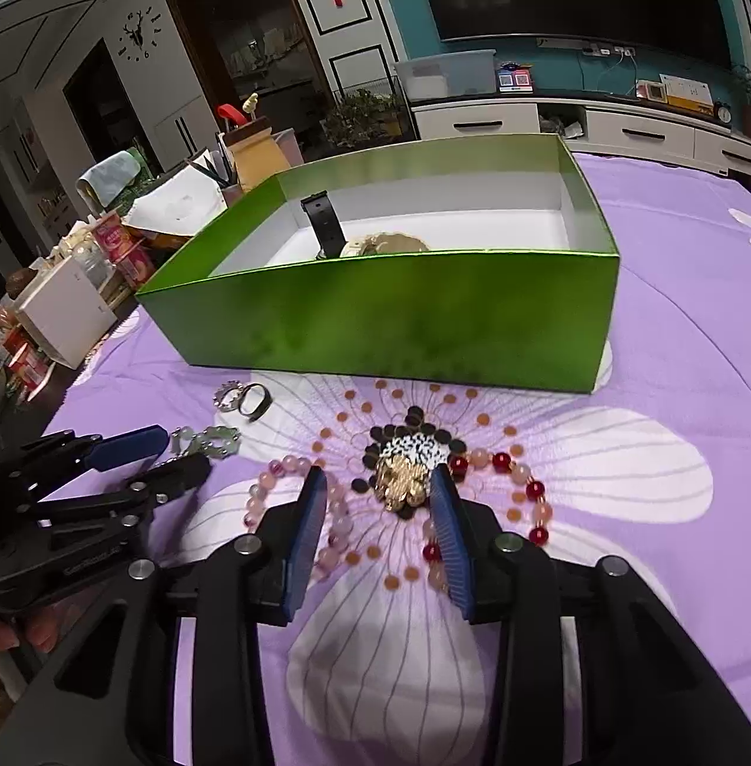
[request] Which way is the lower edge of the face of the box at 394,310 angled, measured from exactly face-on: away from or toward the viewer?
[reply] Away.
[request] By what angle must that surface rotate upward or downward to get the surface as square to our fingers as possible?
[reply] Turn it 39° up.
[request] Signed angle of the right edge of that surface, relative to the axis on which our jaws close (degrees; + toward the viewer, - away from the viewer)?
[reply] 17
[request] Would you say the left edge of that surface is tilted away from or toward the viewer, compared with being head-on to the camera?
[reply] Away.
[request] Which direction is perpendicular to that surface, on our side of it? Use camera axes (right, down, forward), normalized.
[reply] (-0.30, 0.77, -0.56)
